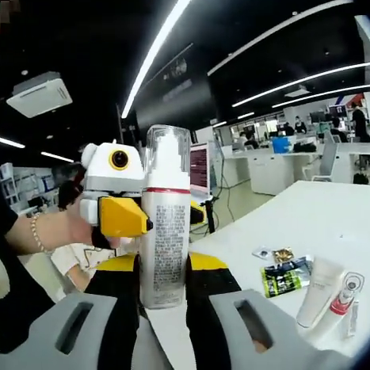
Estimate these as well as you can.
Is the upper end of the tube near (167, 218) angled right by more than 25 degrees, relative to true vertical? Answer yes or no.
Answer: No
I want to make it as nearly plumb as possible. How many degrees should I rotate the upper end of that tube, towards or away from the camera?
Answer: Turn it towards the camera by 10 degrees
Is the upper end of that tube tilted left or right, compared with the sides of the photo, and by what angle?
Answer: Right by 2 degrees
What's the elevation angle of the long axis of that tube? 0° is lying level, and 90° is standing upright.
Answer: 71 degrees
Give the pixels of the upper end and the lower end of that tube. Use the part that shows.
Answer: (171, 125) and (163, 309)
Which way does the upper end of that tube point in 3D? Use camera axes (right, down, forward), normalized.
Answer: (0.03, -1.00, 0.01)
